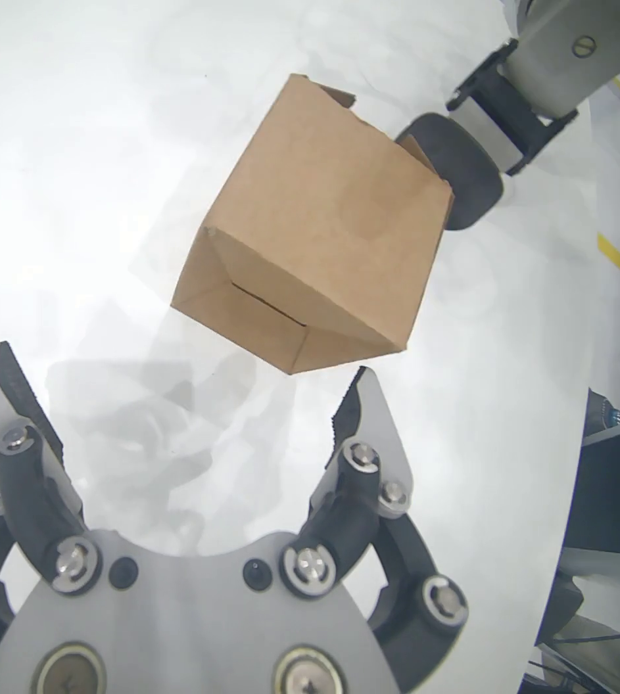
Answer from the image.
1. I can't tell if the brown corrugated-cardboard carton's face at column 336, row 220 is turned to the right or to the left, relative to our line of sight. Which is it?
Right.
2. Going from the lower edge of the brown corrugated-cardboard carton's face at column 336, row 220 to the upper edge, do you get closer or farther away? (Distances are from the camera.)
Farther away.
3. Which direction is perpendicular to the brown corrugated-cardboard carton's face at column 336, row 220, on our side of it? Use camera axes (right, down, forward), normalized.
x=0.52, y=-0.16, z=-0.84
